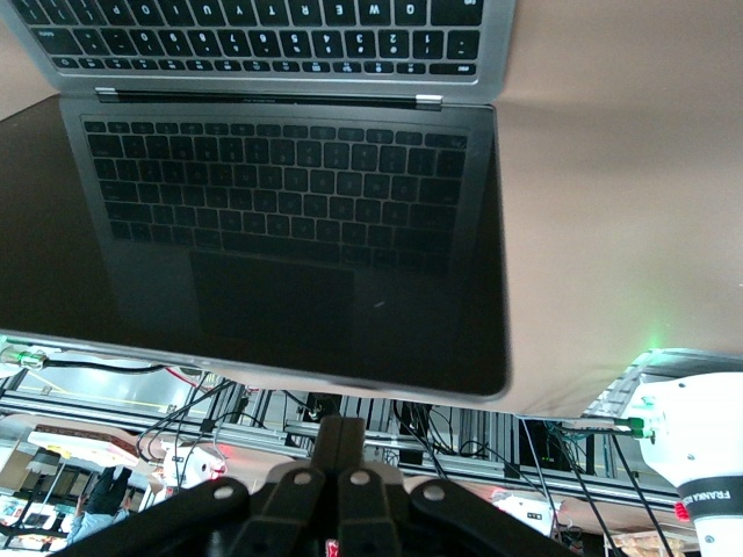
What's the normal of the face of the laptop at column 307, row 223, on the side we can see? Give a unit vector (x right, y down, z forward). [-0.05, -0.66, -0.75]
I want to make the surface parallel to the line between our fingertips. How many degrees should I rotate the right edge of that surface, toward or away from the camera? Turn it away from the camera by 3°.
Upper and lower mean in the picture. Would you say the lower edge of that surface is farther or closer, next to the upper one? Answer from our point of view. Closer.
